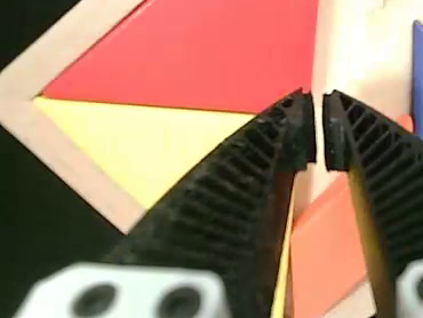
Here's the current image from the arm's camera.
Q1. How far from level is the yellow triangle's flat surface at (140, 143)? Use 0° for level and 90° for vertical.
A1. 4°

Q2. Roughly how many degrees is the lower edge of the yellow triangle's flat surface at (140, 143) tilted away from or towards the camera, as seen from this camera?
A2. 29° away

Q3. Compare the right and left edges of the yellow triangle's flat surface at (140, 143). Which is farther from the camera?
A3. left

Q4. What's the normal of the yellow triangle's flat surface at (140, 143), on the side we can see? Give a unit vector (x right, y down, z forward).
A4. (-0.19, 0.50, -0.85)

